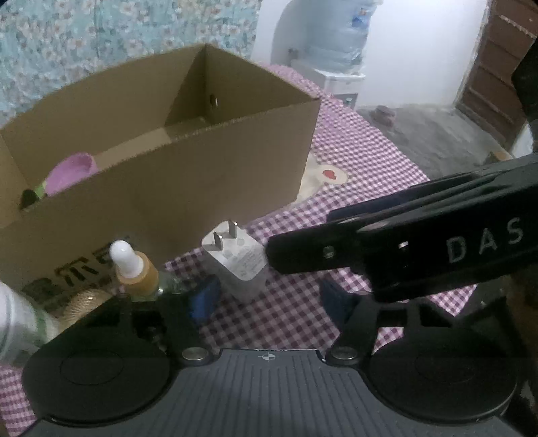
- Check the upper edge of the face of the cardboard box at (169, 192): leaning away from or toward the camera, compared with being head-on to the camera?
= Toward the camera.
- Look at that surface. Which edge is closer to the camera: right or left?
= The left edge.
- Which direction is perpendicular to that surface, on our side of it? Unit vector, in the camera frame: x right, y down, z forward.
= (0.56, 0.69, -0.46)
